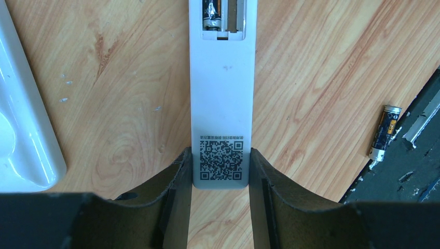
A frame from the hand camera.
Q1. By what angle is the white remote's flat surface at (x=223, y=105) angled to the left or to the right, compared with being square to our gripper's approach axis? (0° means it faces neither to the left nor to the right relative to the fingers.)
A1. To the right by 5°

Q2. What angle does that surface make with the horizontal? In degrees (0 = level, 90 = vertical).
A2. 4°

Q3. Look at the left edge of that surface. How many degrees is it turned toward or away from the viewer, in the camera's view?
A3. Toward the viewer by 4°

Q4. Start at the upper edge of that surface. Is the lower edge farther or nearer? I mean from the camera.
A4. Farther

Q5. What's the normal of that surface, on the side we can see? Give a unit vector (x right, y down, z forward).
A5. (0.06, 0.22, -0.97)

